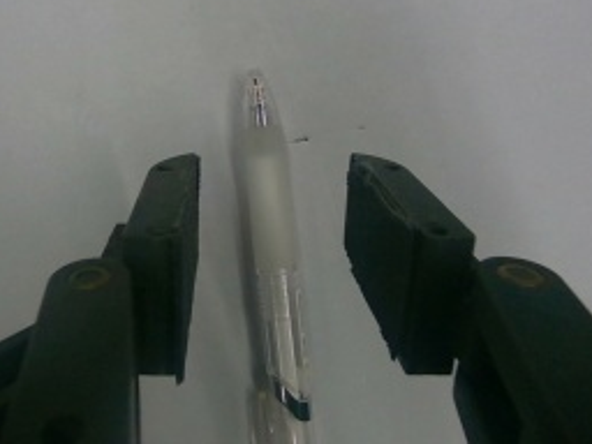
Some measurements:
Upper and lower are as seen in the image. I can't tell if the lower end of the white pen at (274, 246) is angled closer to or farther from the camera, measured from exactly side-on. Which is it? farther from the camera
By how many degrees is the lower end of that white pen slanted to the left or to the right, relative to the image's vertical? 6° to the right
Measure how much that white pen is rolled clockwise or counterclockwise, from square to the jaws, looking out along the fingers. 7° counterclockwise
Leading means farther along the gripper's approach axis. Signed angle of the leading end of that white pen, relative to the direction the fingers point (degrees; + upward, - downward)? 72
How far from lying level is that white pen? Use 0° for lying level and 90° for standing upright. 2°
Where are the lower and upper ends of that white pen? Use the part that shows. (294, 441) and (256, 72)
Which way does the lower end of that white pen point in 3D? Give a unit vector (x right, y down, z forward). [0.09, 0.99, 0.13]
